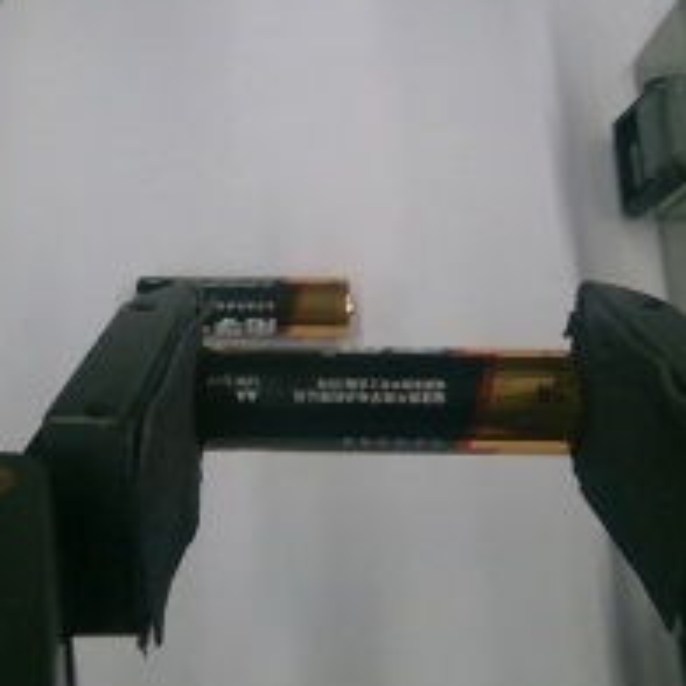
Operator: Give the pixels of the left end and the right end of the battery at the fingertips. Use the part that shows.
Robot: (x=198, y=394) and (x=579, y=405)
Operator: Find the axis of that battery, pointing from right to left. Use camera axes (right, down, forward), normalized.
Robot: (-1.00, -0.03, 0.00)
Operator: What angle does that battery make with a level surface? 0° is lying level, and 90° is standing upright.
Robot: 4 deg
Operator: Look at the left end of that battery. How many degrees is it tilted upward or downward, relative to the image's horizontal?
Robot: upward by 2 deg
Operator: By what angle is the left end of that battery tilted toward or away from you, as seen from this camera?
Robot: toward me by 4 deg
